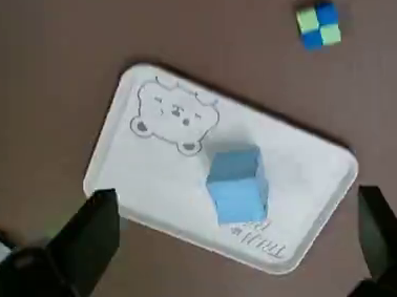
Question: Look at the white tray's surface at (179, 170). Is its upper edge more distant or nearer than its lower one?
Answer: Nearer.

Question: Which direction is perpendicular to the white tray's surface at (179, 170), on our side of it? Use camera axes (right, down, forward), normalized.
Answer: [-0.17, 0.54, -0.83]

